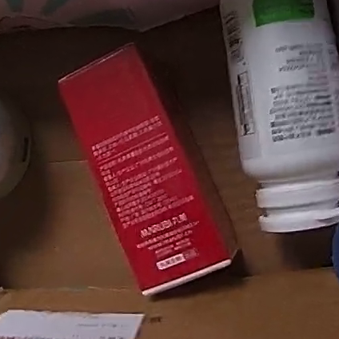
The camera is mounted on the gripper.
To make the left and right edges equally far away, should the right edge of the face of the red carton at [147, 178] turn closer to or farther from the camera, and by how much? Turn it farther from the camera by 16°
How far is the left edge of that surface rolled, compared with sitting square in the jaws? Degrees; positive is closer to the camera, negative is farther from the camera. -19
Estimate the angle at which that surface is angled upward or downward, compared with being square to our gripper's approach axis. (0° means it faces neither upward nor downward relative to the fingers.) Up by 25°
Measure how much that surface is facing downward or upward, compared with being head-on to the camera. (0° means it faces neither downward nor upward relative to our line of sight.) Down by 2°
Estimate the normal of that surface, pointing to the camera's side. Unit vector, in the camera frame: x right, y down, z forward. (-0.24, 0.01, -0.97)
